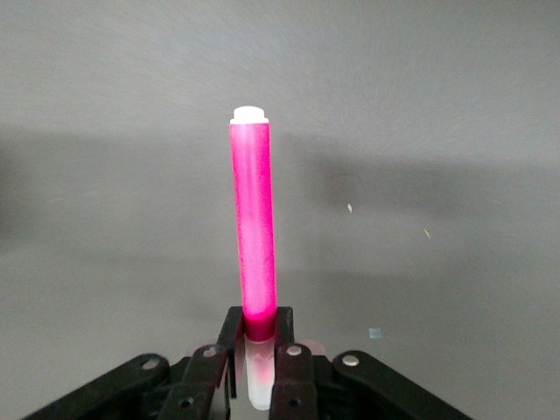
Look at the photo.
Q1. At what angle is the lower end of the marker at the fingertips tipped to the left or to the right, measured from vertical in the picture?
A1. Right by 3°

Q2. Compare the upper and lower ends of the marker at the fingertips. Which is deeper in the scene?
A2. Lower

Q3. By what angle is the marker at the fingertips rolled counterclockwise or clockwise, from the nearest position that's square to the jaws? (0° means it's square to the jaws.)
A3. 0°

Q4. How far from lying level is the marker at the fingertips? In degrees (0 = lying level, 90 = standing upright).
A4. 1°

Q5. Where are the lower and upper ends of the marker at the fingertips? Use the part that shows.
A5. (263, 409) and (249, 107)

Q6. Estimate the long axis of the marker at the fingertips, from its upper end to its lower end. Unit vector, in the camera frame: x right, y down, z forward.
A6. (0.02, 0.97, 0.24)

